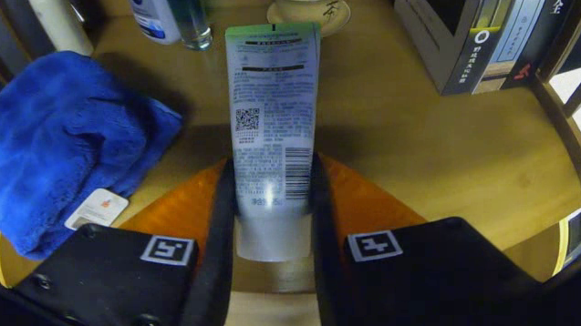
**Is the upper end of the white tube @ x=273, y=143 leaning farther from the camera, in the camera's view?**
no

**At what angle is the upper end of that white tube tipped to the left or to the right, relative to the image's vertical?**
0°

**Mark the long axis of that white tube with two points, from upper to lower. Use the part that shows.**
x=273, y=22 and x=273, y=261

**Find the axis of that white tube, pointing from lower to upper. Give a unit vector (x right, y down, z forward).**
(0.00, -0.97, -0.24)

